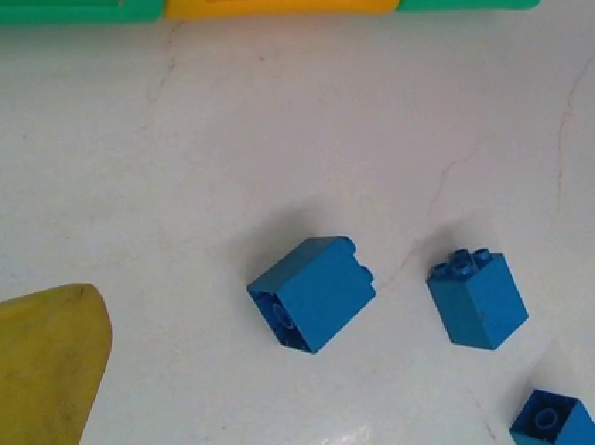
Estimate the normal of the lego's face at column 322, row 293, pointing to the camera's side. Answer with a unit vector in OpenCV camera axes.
[0.44, -0.06, -0.90]
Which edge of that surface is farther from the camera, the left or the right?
Right.
